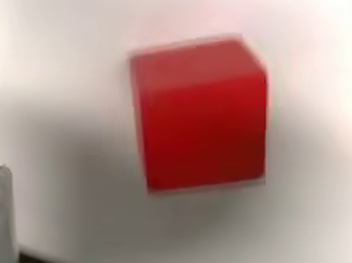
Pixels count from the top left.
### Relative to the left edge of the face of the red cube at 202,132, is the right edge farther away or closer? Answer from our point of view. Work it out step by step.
Normal (right, down, forward): x=0.12, y=0.36, z=-0.93
Result: farther away

